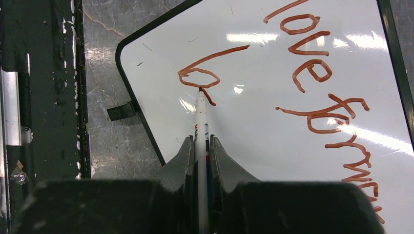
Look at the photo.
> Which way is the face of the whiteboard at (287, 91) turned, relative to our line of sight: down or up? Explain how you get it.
Normal (right, down, forward): x=-0.31, y=0.27, z=-0.91
Result: Down
